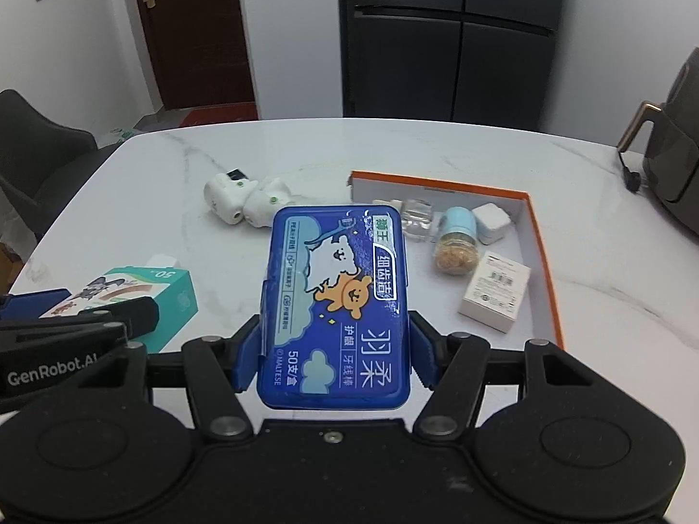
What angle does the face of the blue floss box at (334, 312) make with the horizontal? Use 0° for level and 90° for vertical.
14°
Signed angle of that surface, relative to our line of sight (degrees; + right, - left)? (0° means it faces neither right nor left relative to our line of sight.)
-4
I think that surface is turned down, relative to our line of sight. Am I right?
no
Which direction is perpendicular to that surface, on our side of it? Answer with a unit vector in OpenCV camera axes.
(-0.02, -0.45, -0.89)
